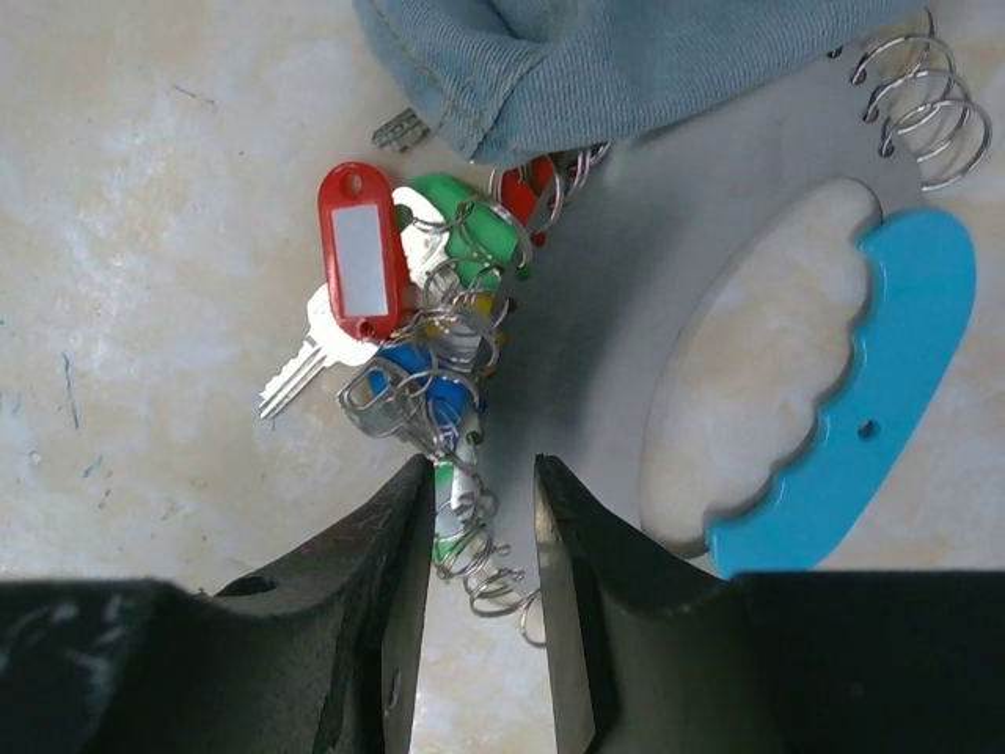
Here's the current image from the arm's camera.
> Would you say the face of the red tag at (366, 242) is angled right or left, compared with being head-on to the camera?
left
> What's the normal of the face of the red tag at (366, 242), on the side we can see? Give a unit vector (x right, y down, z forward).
(-0.20, 0.16, -0.97)
